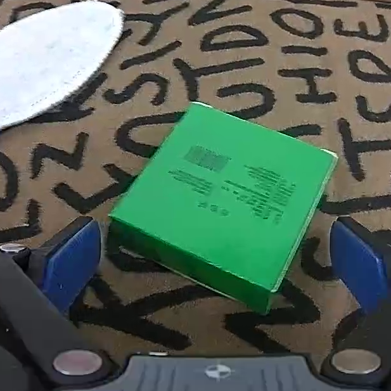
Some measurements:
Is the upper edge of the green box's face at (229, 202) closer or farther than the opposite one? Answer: farther
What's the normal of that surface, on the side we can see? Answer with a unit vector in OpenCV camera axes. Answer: (-0.03, -0.50, -0.87)
